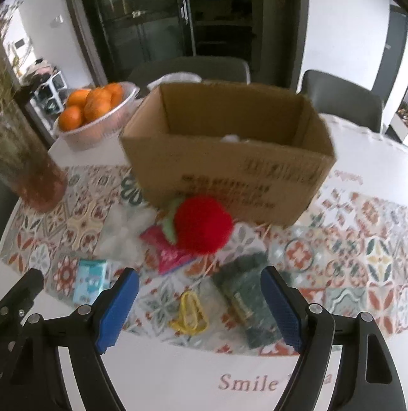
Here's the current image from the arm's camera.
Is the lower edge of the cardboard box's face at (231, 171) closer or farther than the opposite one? Farther
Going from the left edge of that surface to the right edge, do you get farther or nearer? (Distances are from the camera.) Nearer
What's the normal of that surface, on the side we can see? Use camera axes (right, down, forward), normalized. [-0.18, 0.85, -0.50]
